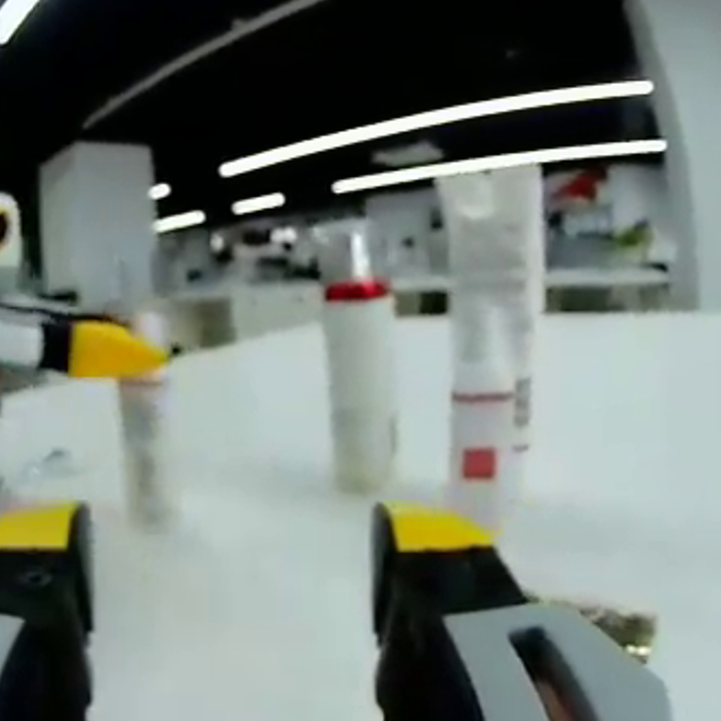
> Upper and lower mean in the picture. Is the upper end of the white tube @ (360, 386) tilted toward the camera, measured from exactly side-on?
yes
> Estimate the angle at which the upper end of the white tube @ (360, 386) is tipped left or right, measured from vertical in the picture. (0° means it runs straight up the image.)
left by 2°
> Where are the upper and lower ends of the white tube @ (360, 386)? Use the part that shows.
(354, 280) and (362, 492)
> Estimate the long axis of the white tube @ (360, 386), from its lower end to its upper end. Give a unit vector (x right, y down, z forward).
[-0.05, -0.98, -0.18]
